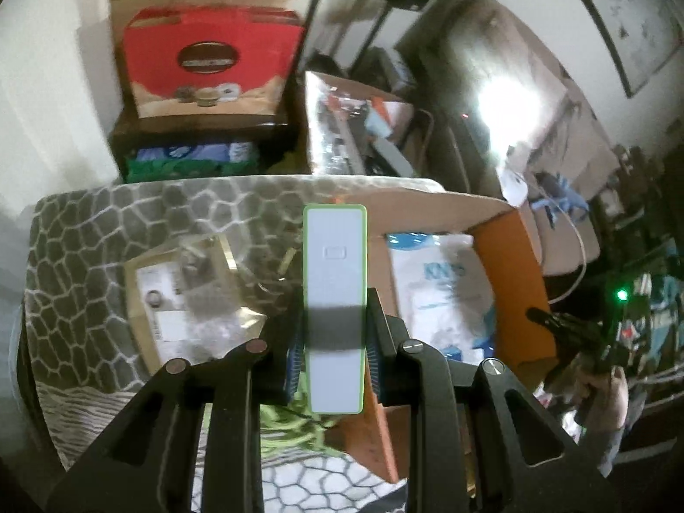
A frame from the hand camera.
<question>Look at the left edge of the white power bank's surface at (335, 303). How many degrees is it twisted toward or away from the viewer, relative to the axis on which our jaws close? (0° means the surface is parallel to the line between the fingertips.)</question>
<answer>3 deg toward</answer>
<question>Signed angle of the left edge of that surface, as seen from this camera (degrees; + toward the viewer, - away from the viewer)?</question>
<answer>4</answer>
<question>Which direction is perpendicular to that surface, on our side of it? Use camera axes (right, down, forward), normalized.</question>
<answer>[0.09, 0.03, -1.00]</answer>
